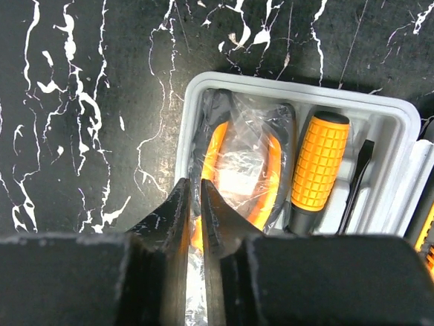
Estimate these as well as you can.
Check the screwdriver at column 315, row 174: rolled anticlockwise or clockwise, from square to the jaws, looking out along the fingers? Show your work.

Ends: upper column 335, row 112; lower column 296, row 234
Axis, lower to upper (right, down, forward): (0.16, -0.91, -0.39)
Fingers: (-0.04, -0.79, 0.61)
Result: clockwise

